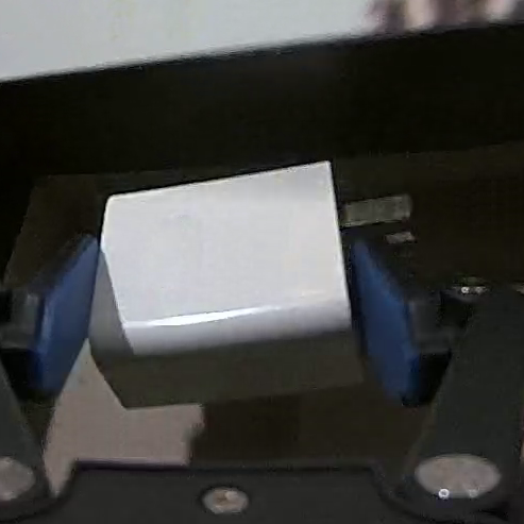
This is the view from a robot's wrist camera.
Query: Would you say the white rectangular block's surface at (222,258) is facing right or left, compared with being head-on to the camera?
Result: left
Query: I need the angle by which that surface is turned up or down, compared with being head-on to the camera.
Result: 35° up
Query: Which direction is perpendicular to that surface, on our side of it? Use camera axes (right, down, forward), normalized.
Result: (-0.12, -0.57, -0.81)
